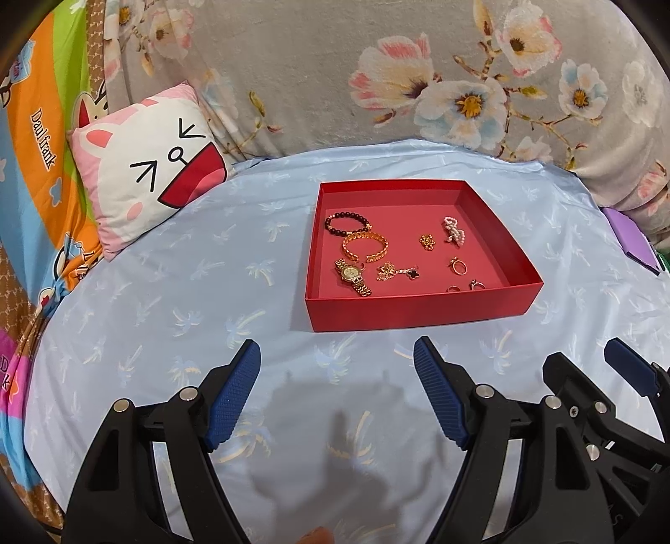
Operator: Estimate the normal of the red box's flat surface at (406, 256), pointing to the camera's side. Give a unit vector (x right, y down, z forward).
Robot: x=-0.08, y=-0.71, z=-0.70
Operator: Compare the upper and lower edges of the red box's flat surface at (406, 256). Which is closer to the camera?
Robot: The lower edge
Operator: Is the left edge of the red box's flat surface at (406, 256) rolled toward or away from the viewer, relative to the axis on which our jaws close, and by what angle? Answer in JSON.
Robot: {"direction": "away", "degrees": 5}
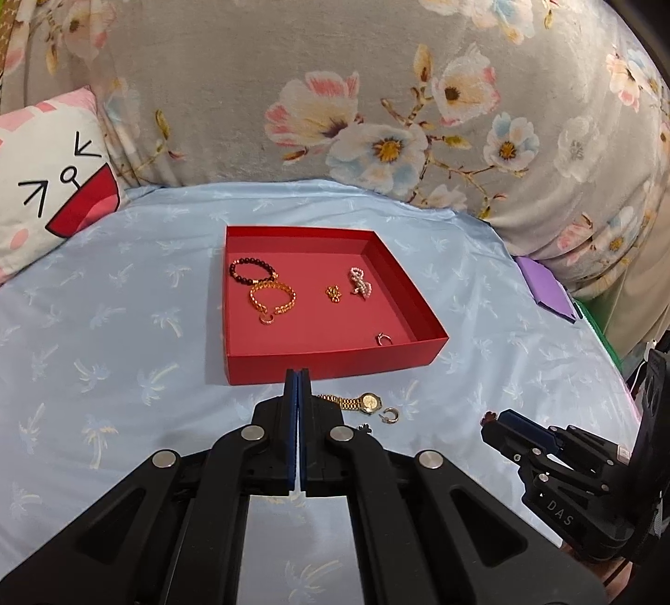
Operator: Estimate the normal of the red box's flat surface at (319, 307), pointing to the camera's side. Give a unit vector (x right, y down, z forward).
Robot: x=0.23, y=-0.72, z=-0.65
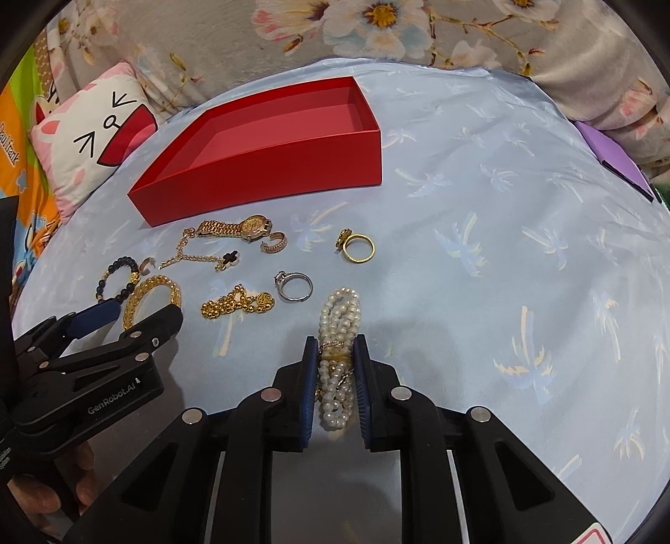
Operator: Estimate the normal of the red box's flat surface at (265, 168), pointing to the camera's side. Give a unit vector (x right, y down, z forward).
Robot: x=0.03, y=0.81, z=-0.59
